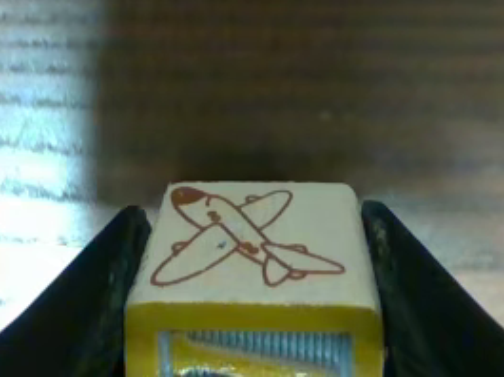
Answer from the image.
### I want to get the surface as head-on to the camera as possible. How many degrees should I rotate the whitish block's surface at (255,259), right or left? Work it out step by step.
Normal (right, down, forward): (-0.02, -0.87, -0.49)
Result: Turn it 2° right

